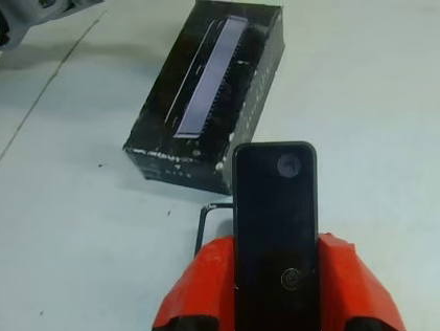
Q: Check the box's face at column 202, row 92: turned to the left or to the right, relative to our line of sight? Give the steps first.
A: Normal (right, down, forward): [-0.22, -0.60, -0.77]
Result: To the left
